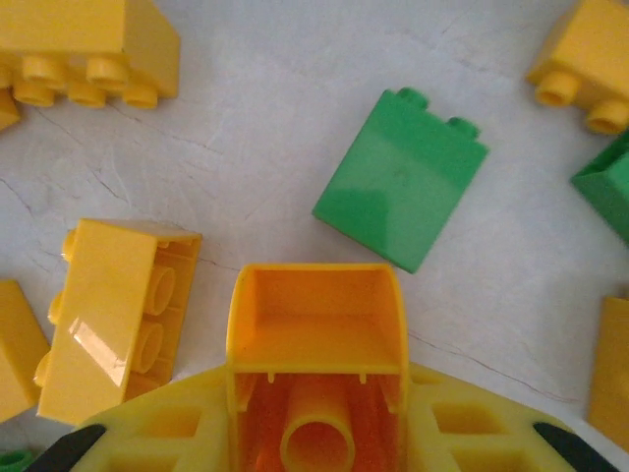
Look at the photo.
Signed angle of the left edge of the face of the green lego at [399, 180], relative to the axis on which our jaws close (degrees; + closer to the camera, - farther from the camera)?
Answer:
-3
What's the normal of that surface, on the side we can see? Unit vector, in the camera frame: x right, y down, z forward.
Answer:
x=-0.05, y=0.02, z=-1.00
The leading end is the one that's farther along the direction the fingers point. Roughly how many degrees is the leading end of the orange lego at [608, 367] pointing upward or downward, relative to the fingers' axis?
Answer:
64° upward
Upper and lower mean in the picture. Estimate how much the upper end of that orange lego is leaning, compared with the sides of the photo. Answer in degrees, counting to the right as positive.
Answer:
7
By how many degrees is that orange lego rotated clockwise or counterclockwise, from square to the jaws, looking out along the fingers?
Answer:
9° clockwise
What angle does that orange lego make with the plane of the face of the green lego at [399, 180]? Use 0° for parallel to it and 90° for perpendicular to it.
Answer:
1°
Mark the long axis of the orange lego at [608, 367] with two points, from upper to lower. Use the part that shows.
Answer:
[617, 298] and [599, 441]
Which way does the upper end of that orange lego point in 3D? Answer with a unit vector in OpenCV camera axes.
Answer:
x=0.12, y=-0.99, z=0.00
